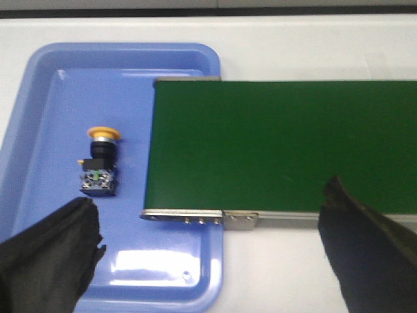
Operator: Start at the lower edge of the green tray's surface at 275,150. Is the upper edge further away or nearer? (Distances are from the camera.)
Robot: further away
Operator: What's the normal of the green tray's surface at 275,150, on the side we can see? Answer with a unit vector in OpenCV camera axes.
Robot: x=-0.04, y=-0.40, z=-0.92
